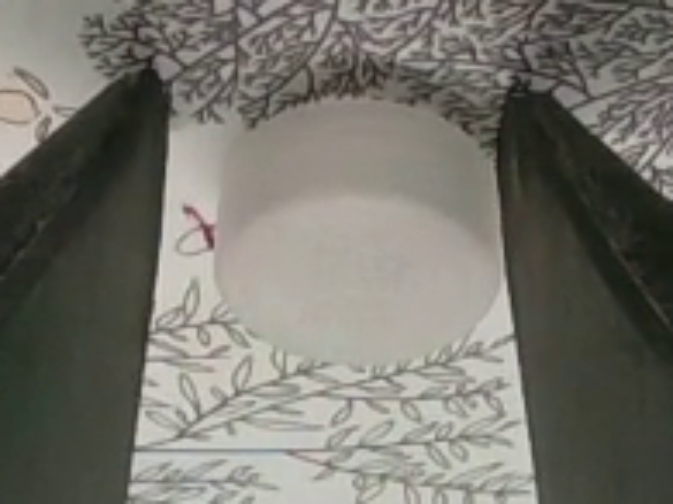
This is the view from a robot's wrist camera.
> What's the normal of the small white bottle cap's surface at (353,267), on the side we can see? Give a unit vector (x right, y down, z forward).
[-0.04, 0.73, -0.68]
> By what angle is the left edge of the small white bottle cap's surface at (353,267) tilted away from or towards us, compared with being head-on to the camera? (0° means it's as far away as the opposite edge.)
3° away.
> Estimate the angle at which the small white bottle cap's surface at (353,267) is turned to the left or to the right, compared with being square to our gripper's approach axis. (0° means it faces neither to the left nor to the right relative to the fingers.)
2° left.
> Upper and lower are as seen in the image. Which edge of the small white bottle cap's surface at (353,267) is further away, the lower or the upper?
Lower.
